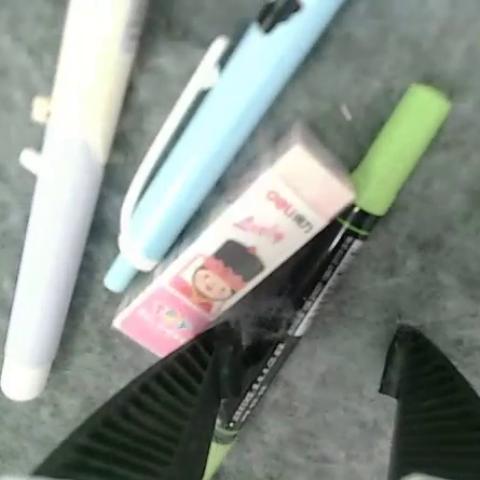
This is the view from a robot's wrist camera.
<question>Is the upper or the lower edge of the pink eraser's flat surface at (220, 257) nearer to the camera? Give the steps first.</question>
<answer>Normal (right, down, forward): (-0.10, 0.52, -0.85)
Result: Upper.</answer>
